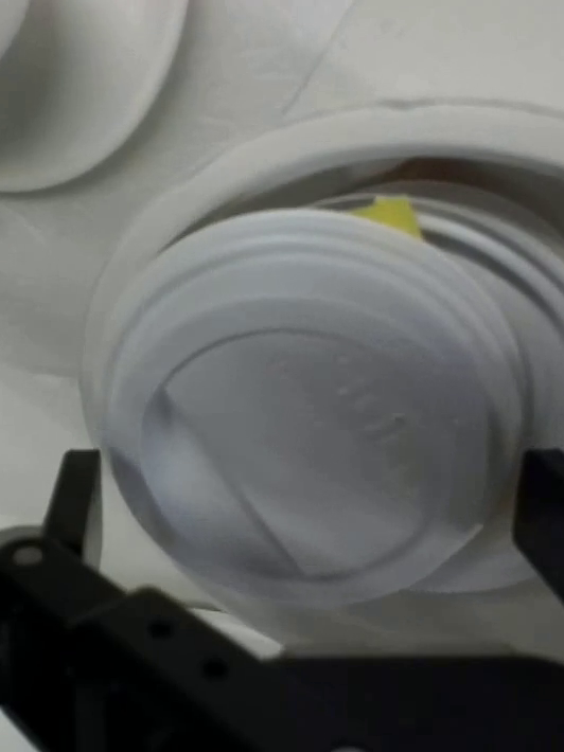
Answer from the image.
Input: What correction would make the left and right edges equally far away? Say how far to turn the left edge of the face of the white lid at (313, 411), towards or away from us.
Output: Turn it towards us by 7°.
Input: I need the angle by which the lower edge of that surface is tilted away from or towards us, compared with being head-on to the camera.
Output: Away from us by 31°.
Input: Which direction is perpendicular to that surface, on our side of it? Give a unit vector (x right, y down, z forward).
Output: x=-0.13, y=0.48, z=-0.87
